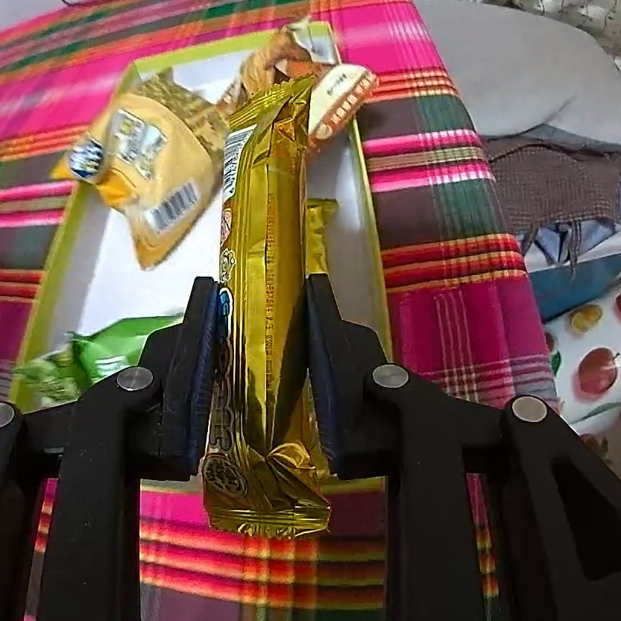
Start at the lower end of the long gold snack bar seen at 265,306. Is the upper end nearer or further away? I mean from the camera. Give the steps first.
Ends: upper 268,71; lower 259,538
Axis, lower to upper (right, down, forward): x=-0.02, y=-0.96, z=0.28
Result: Further away.
